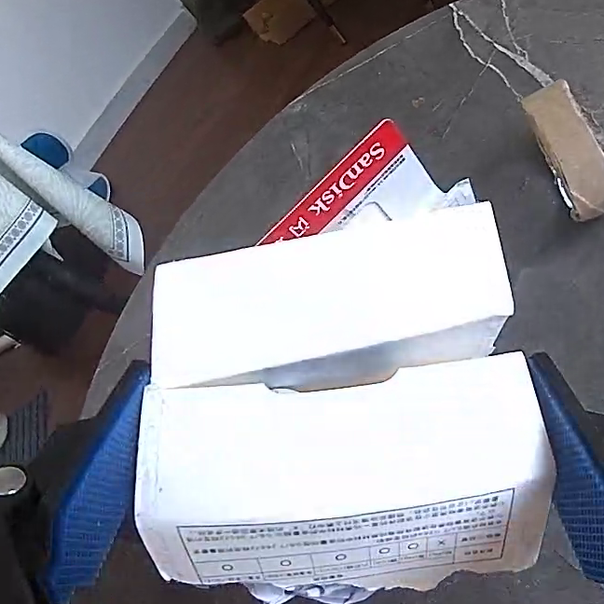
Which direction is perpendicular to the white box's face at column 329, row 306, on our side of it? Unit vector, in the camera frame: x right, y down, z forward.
x=-0.19, y=-0.44, z=-0.88
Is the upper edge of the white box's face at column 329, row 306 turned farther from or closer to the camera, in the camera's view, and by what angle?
26° farther
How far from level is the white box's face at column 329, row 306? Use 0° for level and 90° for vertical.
24°
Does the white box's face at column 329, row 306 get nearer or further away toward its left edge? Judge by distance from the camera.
further away
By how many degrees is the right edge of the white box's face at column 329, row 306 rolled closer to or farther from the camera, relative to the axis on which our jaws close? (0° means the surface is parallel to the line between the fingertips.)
8° closer
